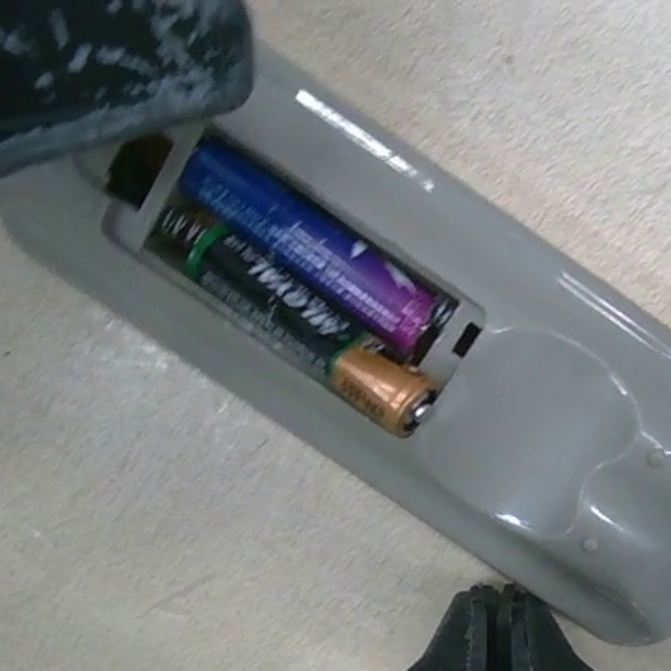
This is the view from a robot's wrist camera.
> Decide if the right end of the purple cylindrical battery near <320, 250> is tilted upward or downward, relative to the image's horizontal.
Down
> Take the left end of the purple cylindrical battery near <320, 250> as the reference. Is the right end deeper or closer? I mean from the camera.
Closer
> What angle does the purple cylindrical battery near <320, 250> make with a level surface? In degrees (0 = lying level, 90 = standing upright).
1°
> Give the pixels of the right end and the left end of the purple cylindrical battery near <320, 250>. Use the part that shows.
<435, 337> and <193, 154>
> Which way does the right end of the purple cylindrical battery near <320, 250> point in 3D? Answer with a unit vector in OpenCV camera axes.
[0.79, 0.59, -0.17]
